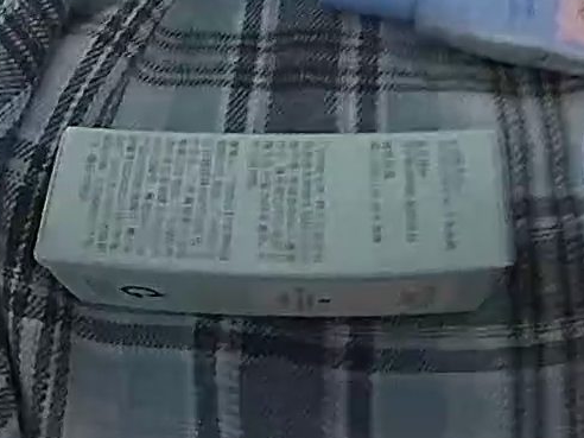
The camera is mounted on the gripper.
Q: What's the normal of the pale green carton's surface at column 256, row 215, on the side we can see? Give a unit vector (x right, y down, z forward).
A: [-0.10, -0.34, -0.94]
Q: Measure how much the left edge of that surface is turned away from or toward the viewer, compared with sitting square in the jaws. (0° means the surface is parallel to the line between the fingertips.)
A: Away by 7°.
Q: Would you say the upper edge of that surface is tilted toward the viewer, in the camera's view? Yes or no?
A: No.
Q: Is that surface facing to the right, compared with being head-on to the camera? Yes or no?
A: No.
